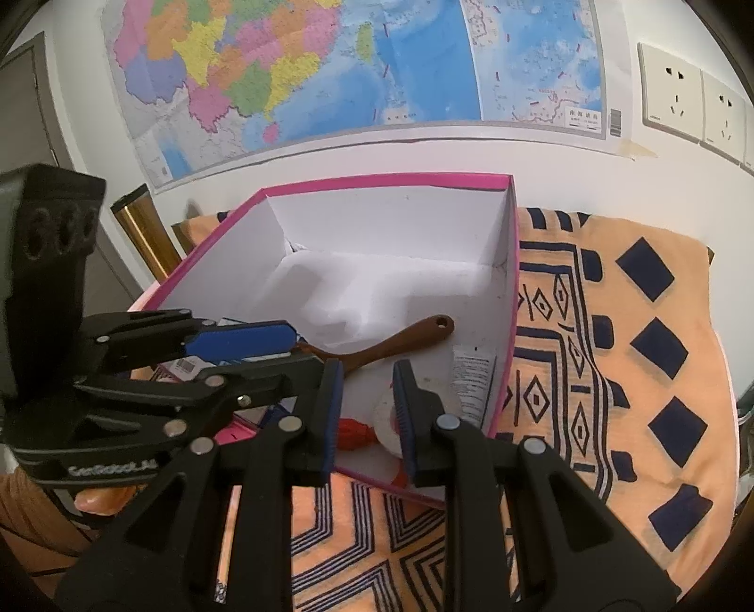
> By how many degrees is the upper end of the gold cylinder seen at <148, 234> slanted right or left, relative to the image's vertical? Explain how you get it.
Ends: upper <127, 193>; lower <172, 274>
Result: left by 29°
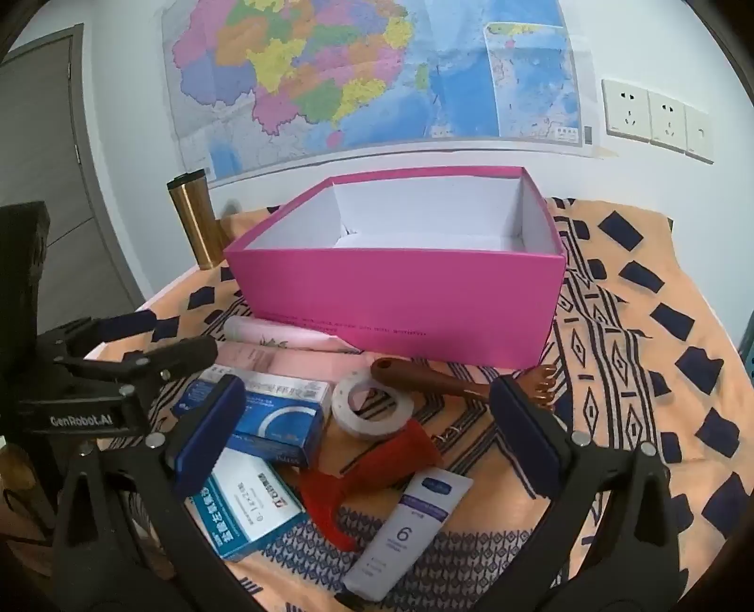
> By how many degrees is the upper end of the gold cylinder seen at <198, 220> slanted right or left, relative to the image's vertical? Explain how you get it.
Ends: upper <185, 173>; lower <214, 266>
Result: left by 17°
